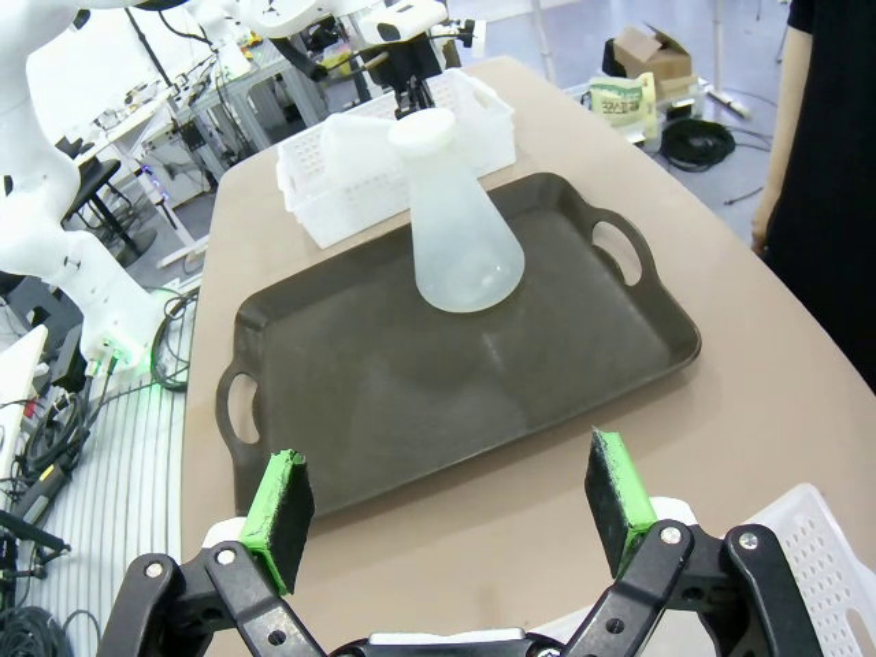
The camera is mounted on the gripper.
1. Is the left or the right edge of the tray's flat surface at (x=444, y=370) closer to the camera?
Right
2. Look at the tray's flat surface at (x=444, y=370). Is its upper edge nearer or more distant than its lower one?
More distant
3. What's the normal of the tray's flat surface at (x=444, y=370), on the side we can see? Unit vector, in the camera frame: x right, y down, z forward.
[-0.29, -0.61, -0.74]
